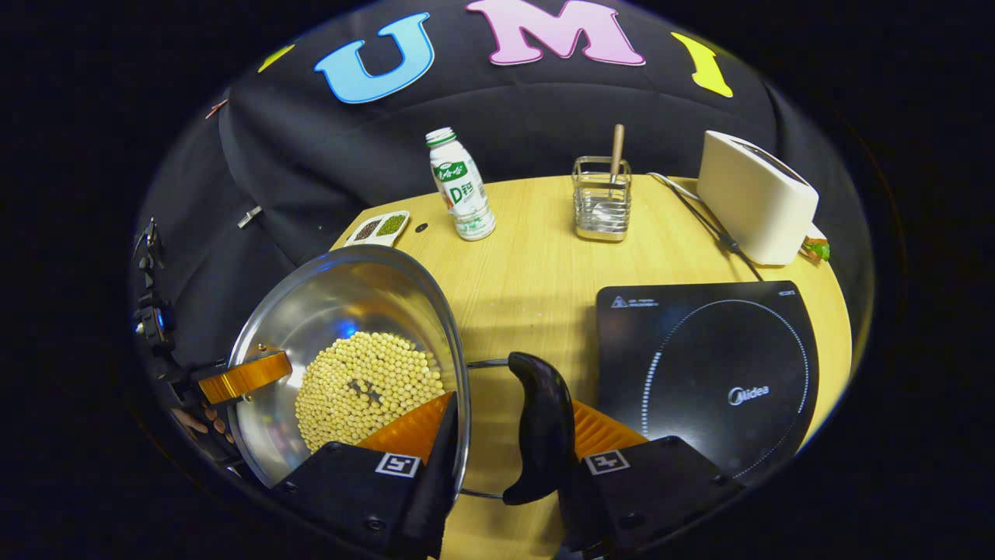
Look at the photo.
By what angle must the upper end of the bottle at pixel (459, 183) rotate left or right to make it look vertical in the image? turn it right by 25°
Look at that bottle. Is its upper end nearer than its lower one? yes
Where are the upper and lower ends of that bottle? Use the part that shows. (435, 130) and (484, 237)
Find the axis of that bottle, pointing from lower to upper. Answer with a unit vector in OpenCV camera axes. (-0.29, -0.70, -0.65)
